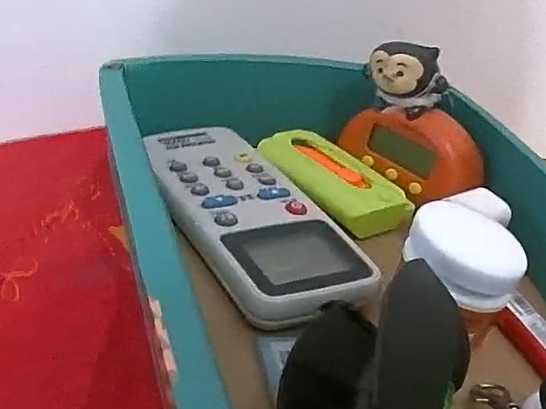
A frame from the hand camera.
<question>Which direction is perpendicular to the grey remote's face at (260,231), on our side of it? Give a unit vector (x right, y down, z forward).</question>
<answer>[0.16, -0.83, -0.53]</answer>
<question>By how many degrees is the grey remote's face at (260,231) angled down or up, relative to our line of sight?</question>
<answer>54 deg up.</answer>
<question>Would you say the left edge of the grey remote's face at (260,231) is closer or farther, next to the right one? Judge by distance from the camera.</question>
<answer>Closer.</answer>
